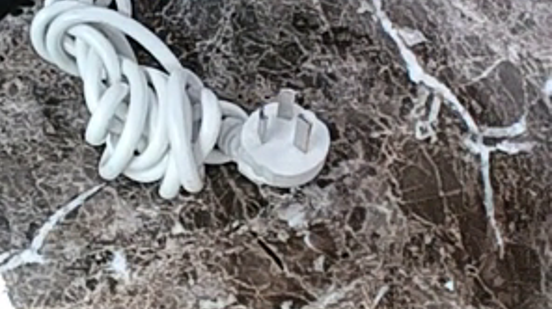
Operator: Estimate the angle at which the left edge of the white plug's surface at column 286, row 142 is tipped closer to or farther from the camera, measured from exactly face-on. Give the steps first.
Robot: Normal (right, down, forward): x=0.06, y=-0.45, z=-0.89
Result: 5° closer to the camera.
